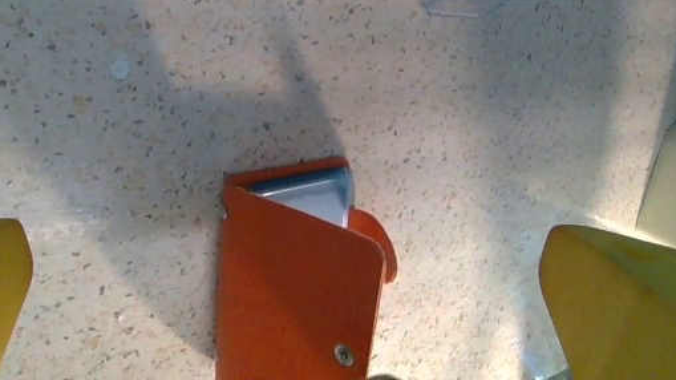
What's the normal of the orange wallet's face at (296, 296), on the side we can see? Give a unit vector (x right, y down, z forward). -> x=-0.50, y=0.34, z=-0.80
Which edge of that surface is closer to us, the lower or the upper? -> The upper edge
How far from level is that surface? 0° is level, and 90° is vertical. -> 66 degrees
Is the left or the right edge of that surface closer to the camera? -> The right edge
